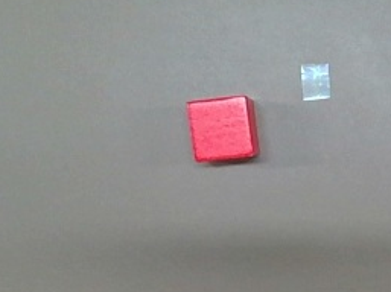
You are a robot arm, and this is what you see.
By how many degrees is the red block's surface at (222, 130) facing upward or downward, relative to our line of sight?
upward by 1°
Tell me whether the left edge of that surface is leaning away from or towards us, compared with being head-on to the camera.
away from us
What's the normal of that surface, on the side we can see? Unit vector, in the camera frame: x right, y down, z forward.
x=-0.23, y=0.00, z=-0.97
